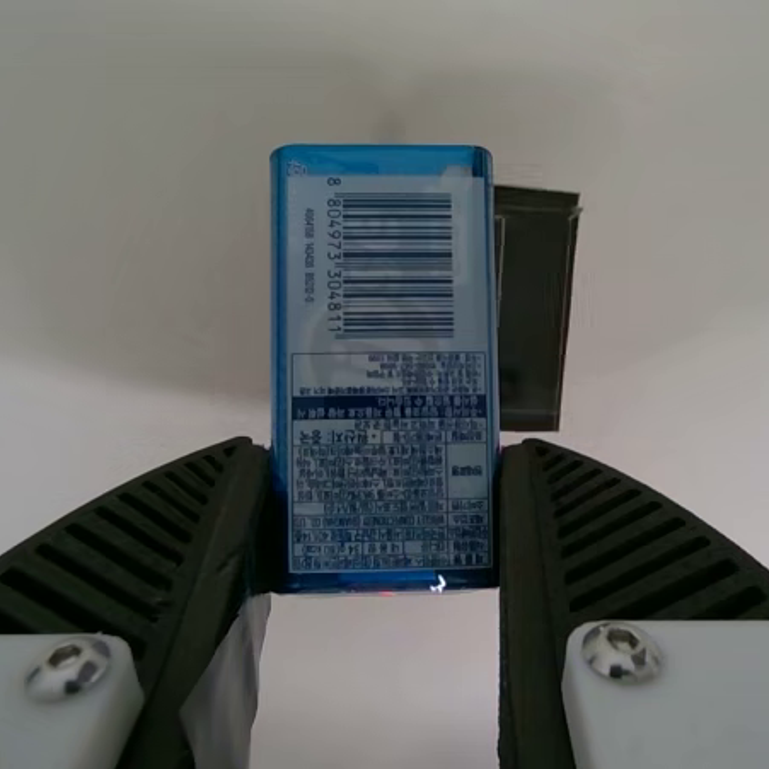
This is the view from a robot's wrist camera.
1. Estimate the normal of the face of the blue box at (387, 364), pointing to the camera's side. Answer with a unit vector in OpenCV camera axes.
(-0.02, -0.04, -1.00)
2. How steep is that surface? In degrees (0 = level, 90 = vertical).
14 degrees
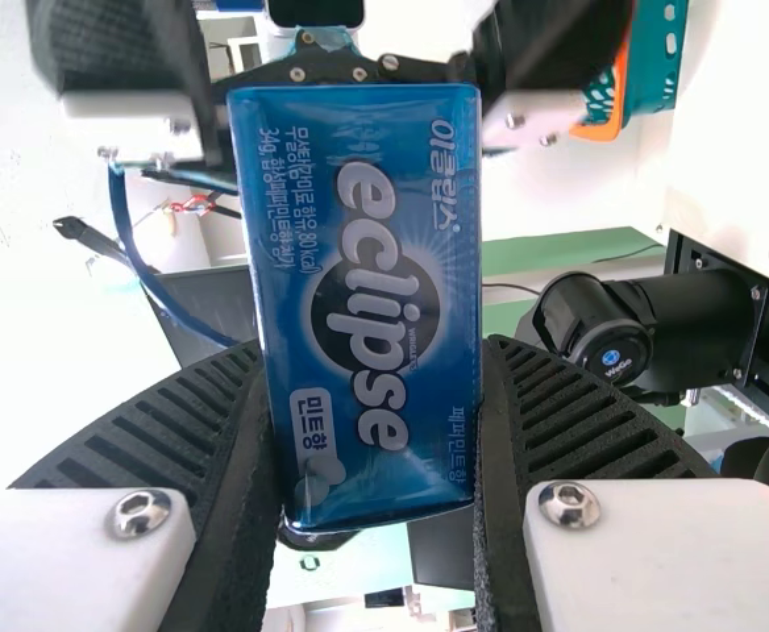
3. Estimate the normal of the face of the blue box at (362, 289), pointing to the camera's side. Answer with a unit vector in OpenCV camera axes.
(0.10, 0.26, -0.96)
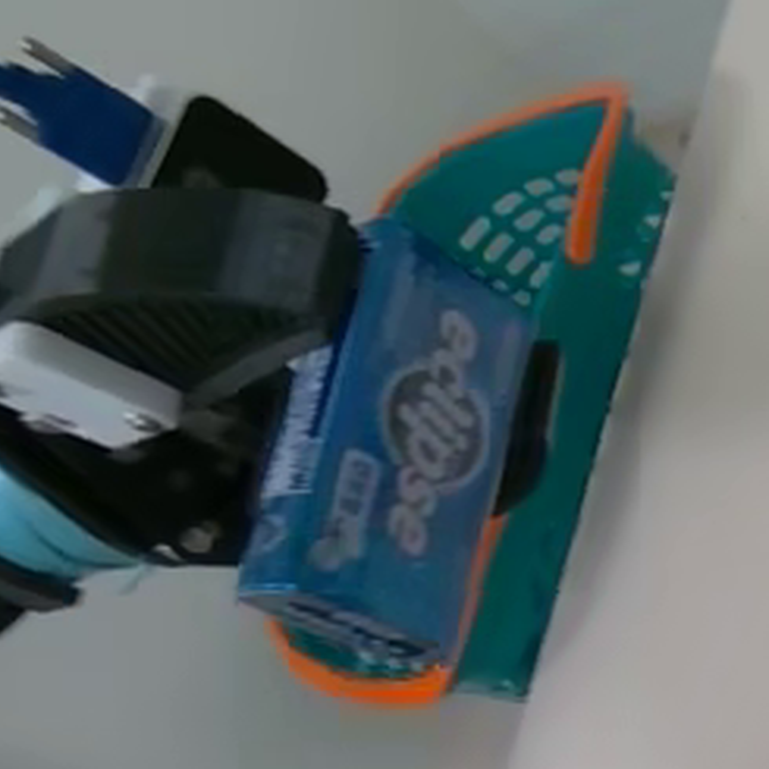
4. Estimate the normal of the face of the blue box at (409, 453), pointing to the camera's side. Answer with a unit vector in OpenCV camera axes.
(0.53, -0.21, -0.82)
